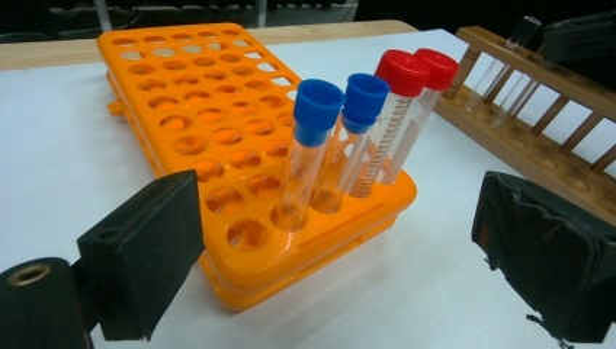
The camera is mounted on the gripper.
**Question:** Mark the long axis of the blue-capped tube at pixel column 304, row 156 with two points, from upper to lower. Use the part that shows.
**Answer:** column 323, row 81 and column 285, row 230

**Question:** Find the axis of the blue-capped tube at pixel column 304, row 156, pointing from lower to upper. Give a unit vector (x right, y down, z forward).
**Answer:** (0.18, -0.63, -0.76)

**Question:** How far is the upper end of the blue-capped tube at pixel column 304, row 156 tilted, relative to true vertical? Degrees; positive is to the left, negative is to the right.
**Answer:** -1

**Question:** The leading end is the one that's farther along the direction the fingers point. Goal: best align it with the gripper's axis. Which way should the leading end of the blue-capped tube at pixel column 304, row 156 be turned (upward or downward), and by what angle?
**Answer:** Turn it upward by 57 degrees

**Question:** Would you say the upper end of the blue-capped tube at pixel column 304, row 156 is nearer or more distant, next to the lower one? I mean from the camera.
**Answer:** Nearer

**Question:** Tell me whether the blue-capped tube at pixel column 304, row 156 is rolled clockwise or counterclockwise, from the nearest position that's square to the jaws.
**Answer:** Clockwise

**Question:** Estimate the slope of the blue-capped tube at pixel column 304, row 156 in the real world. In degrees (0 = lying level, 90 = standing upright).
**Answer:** 85 degrees

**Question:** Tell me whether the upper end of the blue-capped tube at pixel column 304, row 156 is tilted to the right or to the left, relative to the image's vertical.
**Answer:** To the right

